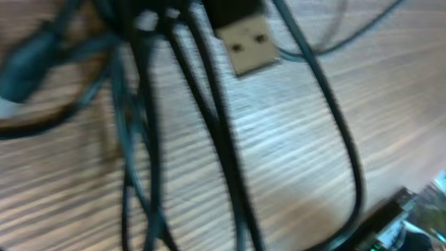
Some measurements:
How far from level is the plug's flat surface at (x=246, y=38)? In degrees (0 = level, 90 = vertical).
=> 59°
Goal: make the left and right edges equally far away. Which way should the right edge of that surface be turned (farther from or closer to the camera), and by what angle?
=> turn it farther from the camera by 8°
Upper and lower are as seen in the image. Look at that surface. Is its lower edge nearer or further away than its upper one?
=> nearer
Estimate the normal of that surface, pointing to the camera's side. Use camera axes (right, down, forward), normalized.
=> (-0.20, -0.11, -0.97)
